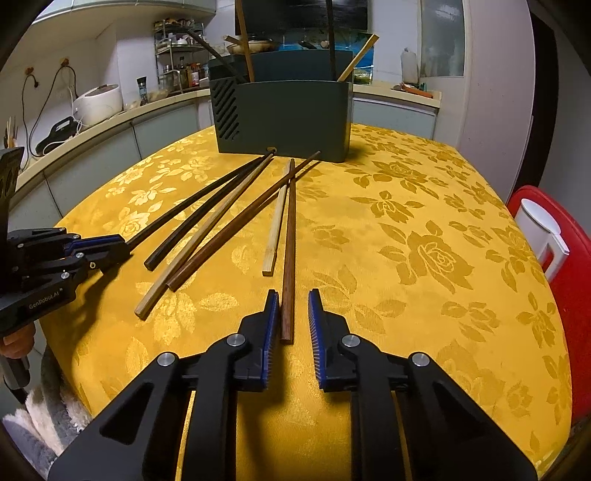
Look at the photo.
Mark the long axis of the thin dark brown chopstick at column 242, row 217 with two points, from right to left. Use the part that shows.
column 319, row 151 and column 170, row 289
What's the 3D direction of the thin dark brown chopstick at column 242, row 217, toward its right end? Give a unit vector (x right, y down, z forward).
x=0.44, y=-0.60, z=0.67
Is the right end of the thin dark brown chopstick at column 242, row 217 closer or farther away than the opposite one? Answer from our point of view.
farther away
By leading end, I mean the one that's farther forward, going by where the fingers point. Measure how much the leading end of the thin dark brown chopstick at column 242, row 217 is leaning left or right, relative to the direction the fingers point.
right by 29 deg
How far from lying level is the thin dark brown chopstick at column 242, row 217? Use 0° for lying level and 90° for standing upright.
0 deg
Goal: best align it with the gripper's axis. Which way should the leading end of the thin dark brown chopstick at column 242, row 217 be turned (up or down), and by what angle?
turn it down by 28 deg
